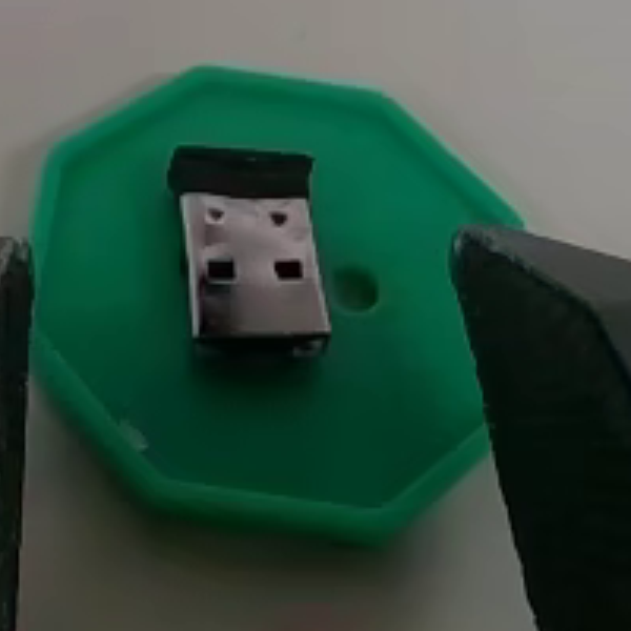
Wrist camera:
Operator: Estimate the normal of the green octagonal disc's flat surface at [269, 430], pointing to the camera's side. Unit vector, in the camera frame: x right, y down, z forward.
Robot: (0.20, -0.52, -0.83)
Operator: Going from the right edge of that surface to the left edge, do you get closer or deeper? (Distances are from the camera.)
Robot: closer
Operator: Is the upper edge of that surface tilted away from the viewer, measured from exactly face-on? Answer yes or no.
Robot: yes
